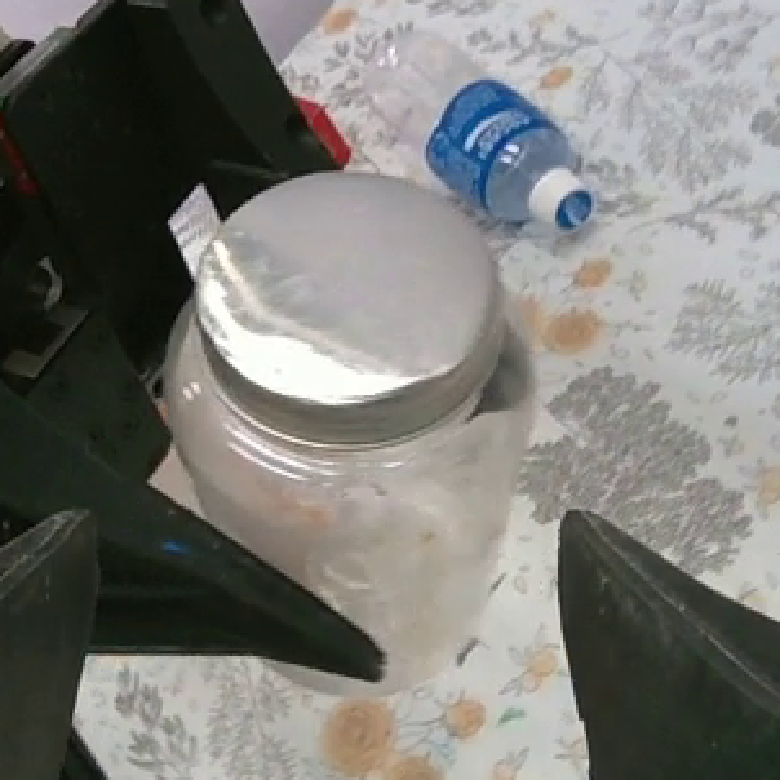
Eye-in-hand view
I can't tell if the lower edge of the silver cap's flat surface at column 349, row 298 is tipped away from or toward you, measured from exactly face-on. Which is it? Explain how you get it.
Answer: Normal (right, down, forward): [0.01, -0.53, -0.85]
Result: Toward
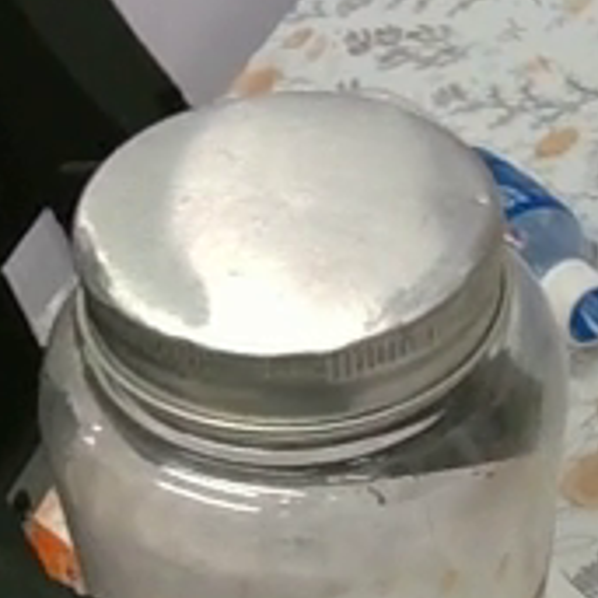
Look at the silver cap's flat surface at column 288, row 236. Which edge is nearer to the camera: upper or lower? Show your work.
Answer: Normal (right, down, forward): [-0.08, -0.75, -0.65]
Result: Lower
